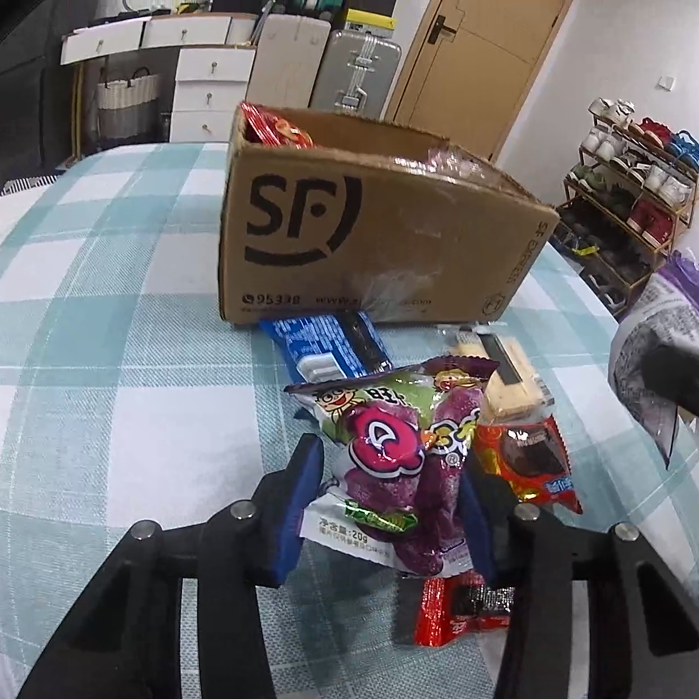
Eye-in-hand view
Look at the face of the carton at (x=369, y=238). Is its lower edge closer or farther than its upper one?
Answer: Farther.
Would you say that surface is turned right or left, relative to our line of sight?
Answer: Right.
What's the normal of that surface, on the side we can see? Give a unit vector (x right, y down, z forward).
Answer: (0.24, 0.73, -0.64)
